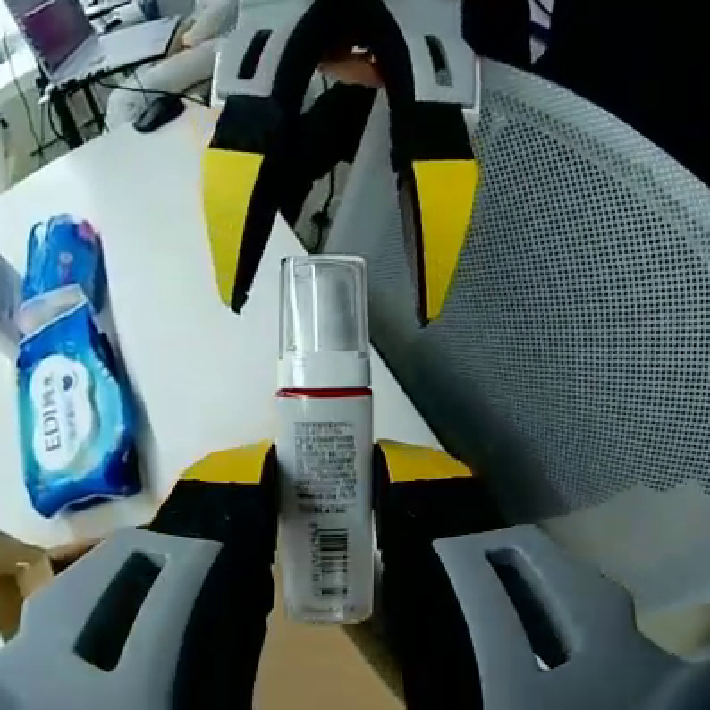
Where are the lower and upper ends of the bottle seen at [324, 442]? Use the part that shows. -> [332, 624] and [317, 255]
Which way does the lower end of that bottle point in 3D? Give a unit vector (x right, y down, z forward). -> x=0.06, y=0.98, z=-0.18
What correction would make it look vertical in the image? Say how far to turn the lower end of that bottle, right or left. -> Turn it 2° left
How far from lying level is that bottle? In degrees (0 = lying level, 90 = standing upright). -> 14°
